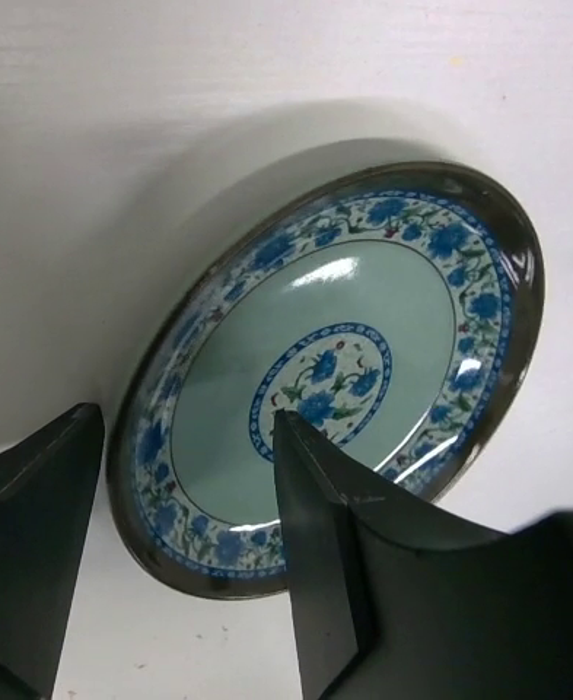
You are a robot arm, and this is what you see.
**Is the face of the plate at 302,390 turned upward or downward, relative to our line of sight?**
downward

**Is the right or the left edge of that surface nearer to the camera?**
the left edge

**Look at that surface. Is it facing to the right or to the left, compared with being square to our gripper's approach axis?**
to the right

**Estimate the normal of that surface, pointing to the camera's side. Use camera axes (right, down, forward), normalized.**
(0.55, 0.45, -0.70)

